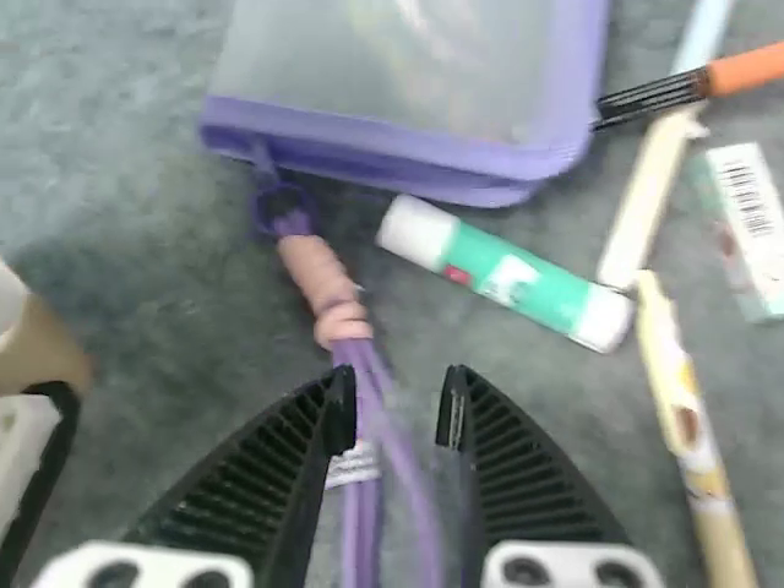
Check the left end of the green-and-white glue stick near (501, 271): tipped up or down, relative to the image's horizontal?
Up
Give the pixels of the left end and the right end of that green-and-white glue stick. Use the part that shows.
(385, 215) and (626, 332)
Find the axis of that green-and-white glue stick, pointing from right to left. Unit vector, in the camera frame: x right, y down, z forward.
(-0.89, -0.44, 0.11)
